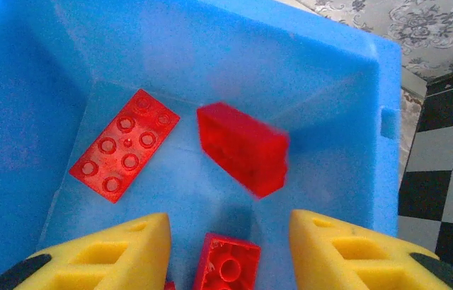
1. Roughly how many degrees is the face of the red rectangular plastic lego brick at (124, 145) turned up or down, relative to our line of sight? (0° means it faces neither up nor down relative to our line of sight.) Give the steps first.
Normal (right, down, forward): (0.26, -0.07, -0.96)
Result: 4° up
